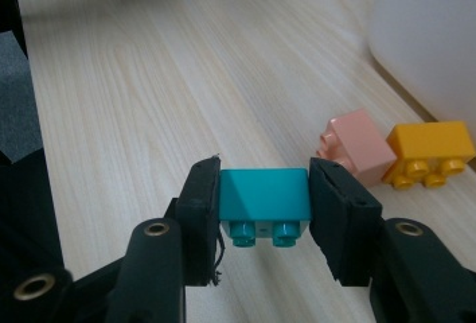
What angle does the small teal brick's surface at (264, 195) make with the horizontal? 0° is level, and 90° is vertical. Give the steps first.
Normal (right, down, forward): x=-0.02, y=-0.42, z=-0.91
Up: x=-0.11, y=-0.45, z=-0.89
Result: 6 degrees.
